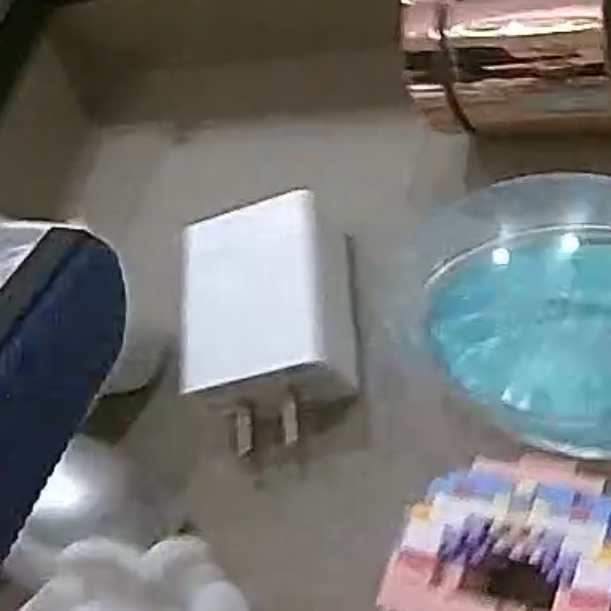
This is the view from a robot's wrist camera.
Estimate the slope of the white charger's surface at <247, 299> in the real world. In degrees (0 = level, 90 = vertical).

1°

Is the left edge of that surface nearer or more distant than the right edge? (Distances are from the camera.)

more distant

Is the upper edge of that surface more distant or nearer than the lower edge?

more distant

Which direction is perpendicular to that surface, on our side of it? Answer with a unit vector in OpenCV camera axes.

x=-0.47, y=-0.42, z=-0.78

